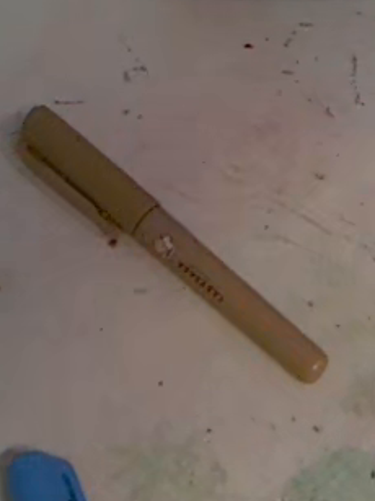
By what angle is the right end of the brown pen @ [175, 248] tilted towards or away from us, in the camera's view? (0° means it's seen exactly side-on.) Towards by 17°.
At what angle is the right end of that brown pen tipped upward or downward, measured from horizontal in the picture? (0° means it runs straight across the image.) Down by 40°.
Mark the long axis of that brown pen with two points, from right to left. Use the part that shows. [324, 371] and [21, 121]
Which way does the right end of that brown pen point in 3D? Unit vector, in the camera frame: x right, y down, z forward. x=0.74, y=0.60, z=-0.28
